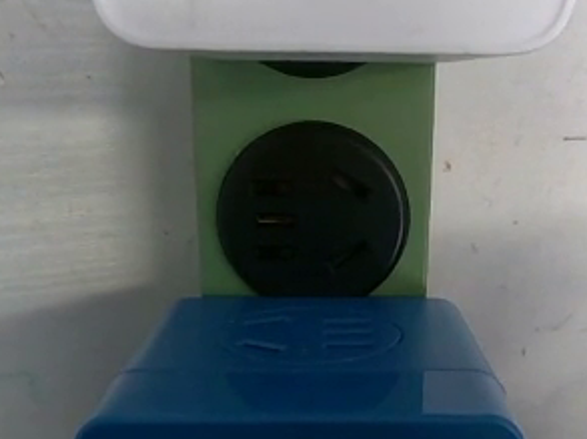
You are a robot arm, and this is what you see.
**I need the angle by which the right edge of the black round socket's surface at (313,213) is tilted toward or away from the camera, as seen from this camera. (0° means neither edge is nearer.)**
0°

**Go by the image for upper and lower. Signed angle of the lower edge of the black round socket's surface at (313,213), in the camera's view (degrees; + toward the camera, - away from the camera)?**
-11

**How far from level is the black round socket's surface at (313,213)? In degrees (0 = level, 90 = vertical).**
28°

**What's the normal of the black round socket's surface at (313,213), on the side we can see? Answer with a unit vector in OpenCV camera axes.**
(-0.02, 0.19, -0.98)

